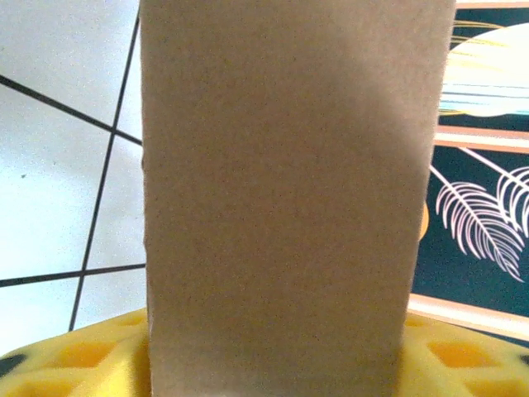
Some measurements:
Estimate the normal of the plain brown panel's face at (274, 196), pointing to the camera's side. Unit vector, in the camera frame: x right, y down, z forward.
(0.04, 0.20, -0.98)

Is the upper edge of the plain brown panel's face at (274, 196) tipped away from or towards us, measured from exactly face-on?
Towards us

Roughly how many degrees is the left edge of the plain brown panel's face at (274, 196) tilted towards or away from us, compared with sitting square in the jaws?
2 deg towards us

